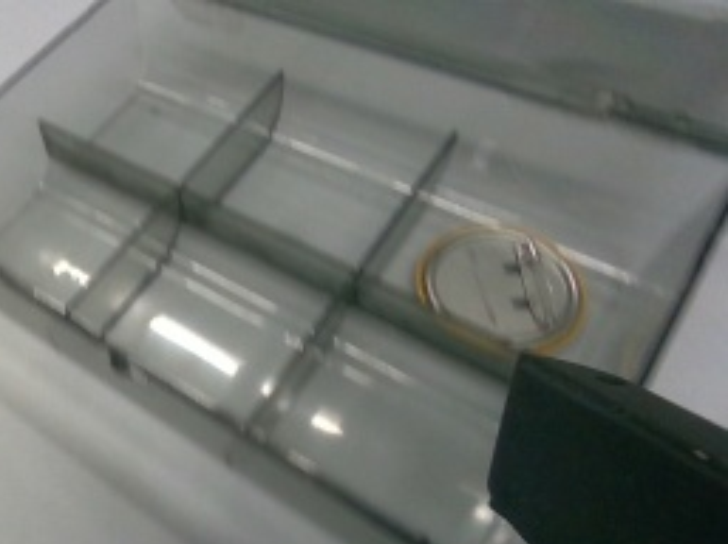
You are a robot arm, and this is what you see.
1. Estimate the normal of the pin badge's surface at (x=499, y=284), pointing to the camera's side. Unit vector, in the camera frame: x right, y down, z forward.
(0.08, -0.55, -0.83)
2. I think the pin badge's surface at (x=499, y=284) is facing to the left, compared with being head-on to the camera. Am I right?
no
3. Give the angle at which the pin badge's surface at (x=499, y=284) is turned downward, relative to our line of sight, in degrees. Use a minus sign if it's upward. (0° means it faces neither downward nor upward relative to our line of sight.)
-33
